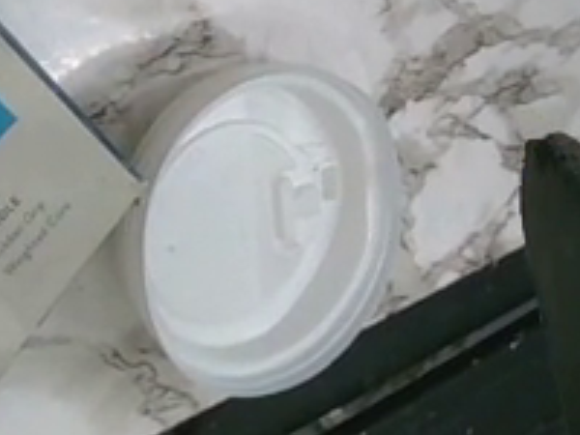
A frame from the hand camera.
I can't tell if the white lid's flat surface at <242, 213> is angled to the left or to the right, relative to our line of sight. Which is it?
Right.

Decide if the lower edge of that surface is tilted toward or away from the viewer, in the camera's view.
Away.

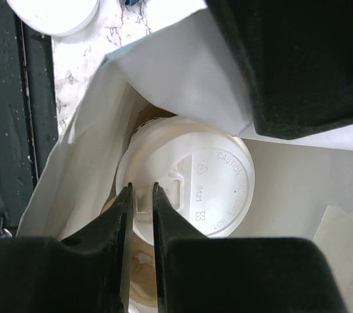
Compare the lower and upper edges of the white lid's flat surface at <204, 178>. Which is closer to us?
Upper.

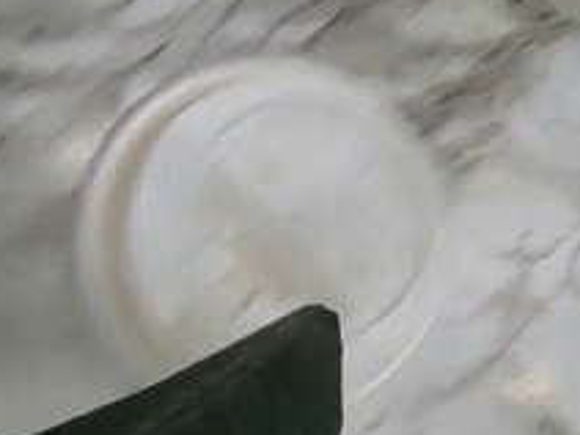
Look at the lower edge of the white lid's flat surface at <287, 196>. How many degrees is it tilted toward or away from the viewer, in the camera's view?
6 degrees toward.

